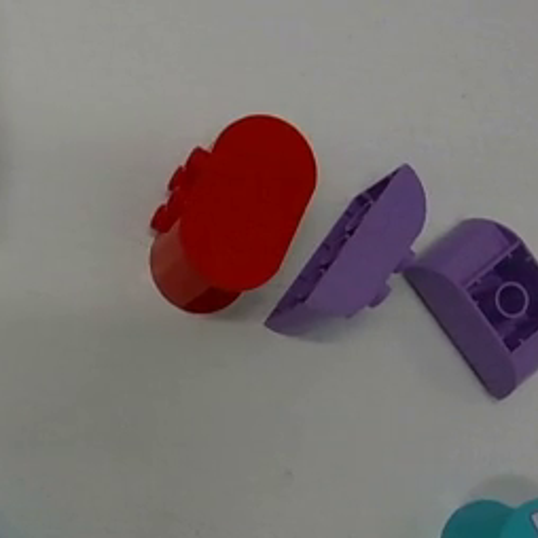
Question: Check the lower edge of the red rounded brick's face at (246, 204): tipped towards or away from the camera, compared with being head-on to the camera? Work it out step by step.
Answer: Normal (right, down, forward): [0.41, -0.26, -0.88]
Result: towards

